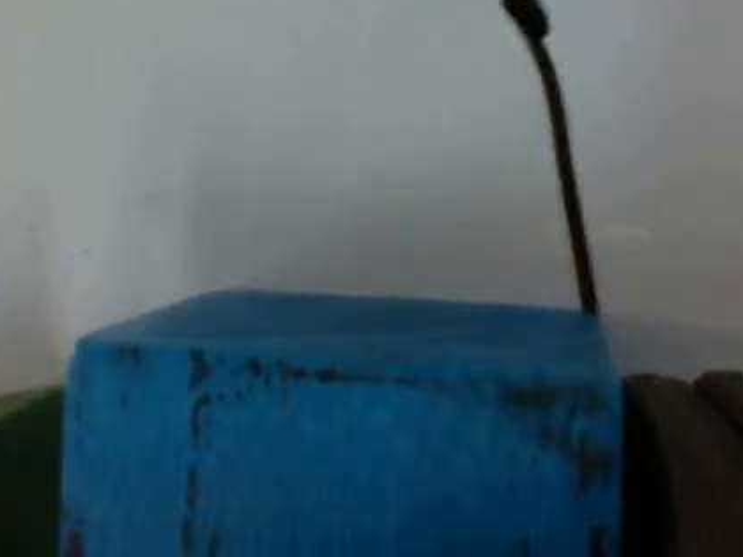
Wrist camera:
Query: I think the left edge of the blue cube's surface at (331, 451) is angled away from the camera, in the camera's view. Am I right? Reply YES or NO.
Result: YES
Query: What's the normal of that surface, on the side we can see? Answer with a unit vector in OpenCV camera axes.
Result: [-0.15, 0.00, -0.99]
